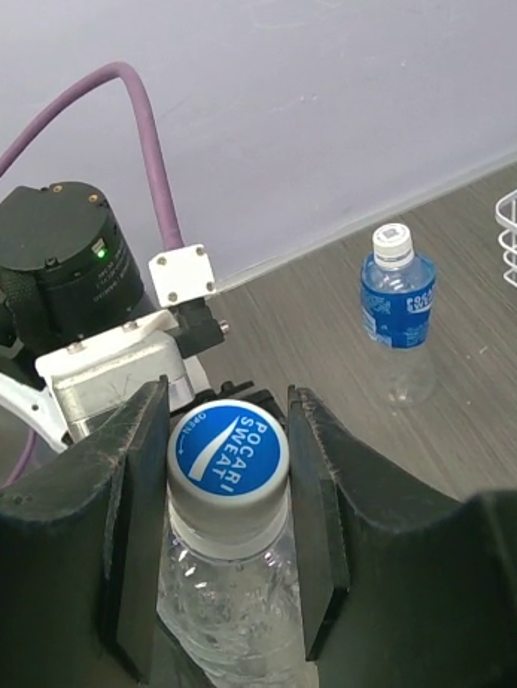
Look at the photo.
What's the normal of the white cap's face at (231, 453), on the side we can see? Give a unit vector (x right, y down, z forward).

x=0.06, y=-0.55, z=-0.83

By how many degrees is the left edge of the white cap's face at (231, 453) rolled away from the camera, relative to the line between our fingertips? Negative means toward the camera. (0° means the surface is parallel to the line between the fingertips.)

-2

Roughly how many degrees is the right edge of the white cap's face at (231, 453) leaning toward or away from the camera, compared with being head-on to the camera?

1° away.

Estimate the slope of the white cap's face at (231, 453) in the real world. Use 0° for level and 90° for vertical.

19°.

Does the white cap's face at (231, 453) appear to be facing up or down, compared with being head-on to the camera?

Up.

